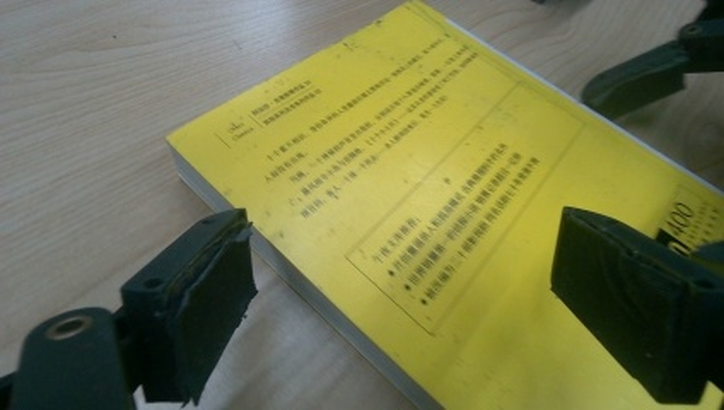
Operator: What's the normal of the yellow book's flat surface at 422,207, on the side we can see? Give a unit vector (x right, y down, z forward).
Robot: [0.12, -0.48, -0.87]
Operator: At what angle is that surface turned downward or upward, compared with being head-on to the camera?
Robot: 29 degrees up
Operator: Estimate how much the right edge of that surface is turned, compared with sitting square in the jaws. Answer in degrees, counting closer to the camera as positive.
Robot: -7
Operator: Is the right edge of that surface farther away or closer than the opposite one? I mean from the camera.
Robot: Farther away
